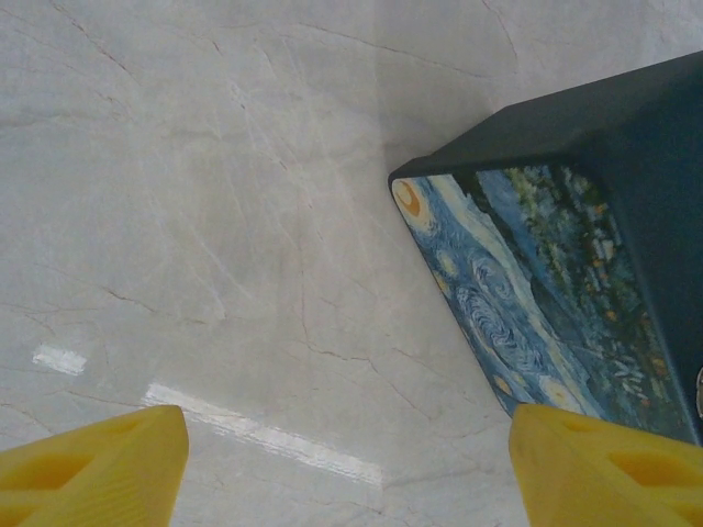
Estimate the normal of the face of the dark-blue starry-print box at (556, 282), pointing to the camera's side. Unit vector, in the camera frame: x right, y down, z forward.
[-0.81, 0.54, -0.24]
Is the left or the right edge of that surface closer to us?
the right edge
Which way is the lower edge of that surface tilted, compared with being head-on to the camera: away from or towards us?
away from us
